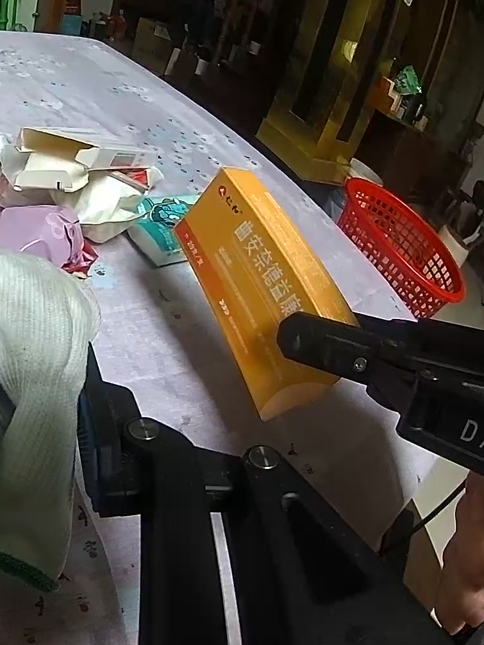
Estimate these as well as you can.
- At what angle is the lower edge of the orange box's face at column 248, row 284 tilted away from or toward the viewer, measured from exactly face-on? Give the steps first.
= Normal (right, down, forward): x=-0.49, y=0.10, z=-0.87
Result: Away from the viewer by 2°.
